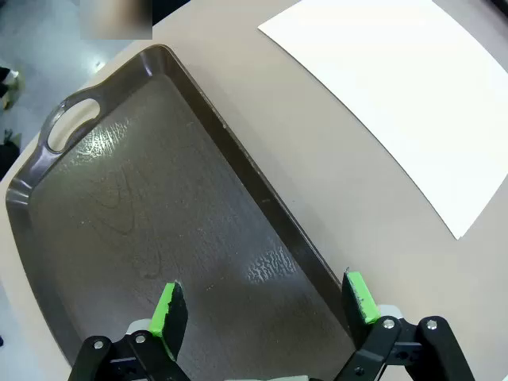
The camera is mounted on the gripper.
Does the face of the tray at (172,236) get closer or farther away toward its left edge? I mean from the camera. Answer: farther away
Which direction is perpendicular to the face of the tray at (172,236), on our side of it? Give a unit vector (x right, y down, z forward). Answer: x=-0.14, y=-0.16, z=-0.98
